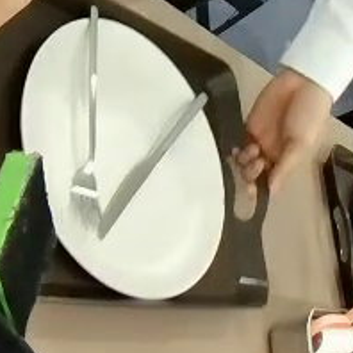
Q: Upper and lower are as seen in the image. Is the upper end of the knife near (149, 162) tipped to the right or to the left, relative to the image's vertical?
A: Right
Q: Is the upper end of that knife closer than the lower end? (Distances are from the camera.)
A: No
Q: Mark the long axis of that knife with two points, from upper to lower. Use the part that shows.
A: (204, 92) and (93, 233)
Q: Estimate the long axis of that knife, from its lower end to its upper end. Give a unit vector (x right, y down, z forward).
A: [0.43, -0.61, 0.67]
